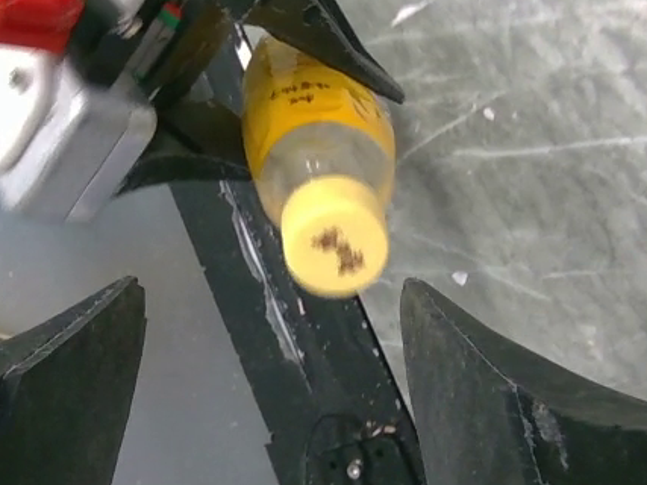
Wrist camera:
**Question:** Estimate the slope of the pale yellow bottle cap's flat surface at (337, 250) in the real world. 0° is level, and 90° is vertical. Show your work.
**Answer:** Normal (right, down, forward): x=0.05, y=0.40, z=-0.92
Up: x=-0.45, y=0.10, z=-0.89
Result: 34 deg

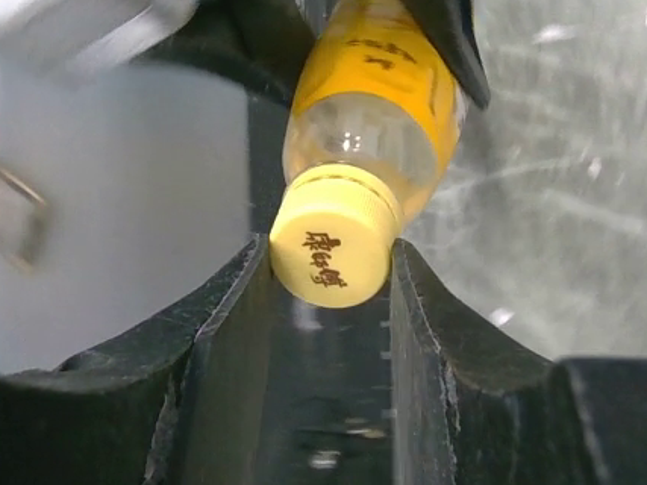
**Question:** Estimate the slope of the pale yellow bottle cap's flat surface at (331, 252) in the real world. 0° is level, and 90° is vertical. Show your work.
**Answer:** Normal (right, down, forward): x=-0.20, y=0.51, z=-0.84
Up: x=-0.51, y=0.00, z=-0.86
Result: 35 deg

